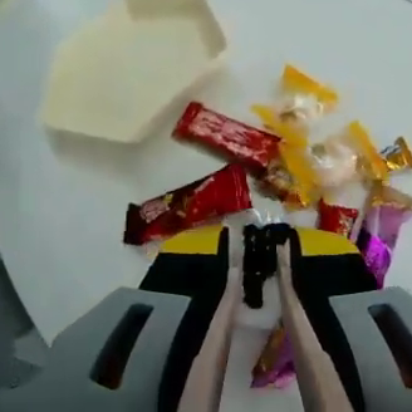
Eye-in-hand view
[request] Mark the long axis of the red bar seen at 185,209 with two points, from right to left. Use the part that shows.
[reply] 251,183 and 119,231
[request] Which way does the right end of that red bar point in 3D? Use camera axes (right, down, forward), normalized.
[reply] [0.91, -0.37, -0.20]
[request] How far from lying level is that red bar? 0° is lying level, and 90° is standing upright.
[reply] 3°.
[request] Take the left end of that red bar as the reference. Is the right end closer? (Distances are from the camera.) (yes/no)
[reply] Yes.
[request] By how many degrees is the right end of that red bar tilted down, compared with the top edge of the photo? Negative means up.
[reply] -20
